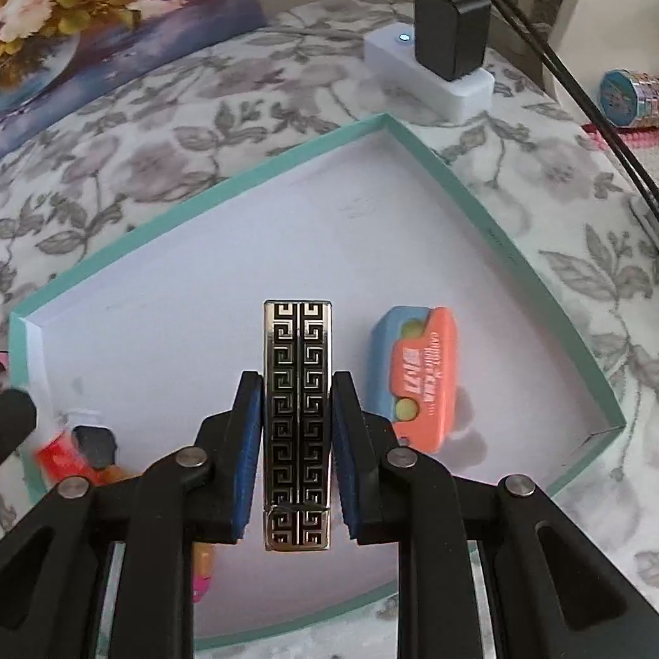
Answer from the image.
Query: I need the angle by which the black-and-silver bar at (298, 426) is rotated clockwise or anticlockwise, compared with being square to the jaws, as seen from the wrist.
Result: 1 degree clockwise
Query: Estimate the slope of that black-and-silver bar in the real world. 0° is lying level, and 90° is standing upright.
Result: 15 degrees
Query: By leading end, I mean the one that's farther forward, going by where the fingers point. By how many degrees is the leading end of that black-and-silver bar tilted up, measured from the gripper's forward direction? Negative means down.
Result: 63
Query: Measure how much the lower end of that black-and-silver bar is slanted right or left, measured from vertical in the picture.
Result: 1 degree left
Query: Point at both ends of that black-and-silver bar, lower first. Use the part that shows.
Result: (295, 551) and (301, 300)
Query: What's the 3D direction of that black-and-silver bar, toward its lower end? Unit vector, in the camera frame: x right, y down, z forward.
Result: (0.00, 1.00, -0.09)
